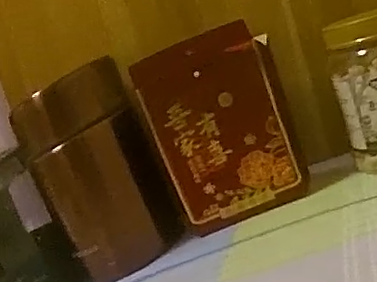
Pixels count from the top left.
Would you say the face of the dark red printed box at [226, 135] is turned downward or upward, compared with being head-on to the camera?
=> Down
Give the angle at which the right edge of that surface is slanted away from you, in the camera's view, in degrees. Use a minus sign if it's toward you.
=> -7
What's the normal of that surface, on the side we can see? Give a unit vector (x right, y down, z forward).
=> [-0.17, 0.21, -0.96]
